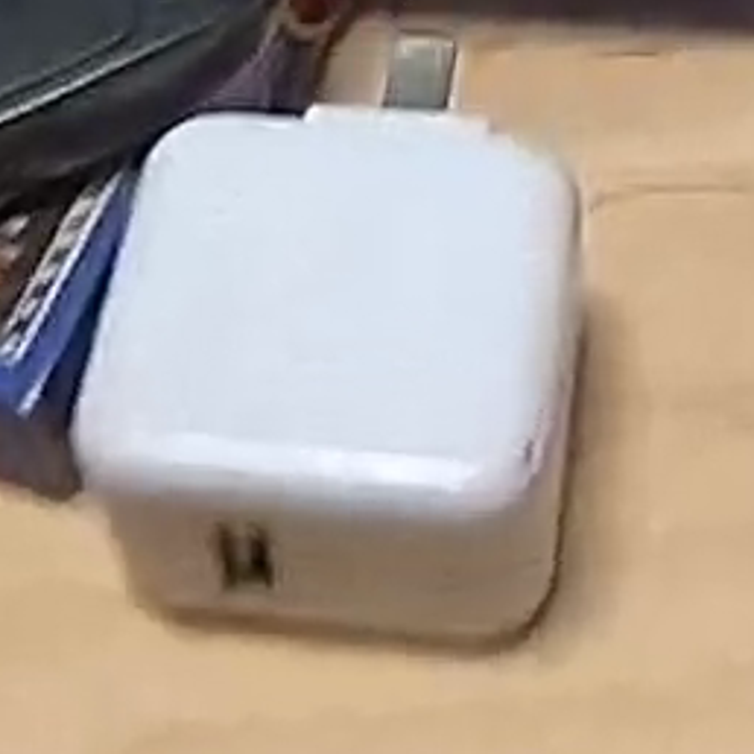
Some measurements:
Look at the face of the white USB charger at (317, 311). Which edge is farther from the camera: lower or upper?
Upper.
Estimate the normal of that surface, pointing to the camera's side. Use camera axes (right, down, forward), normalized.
(-0.08, -0.51, -0.86)
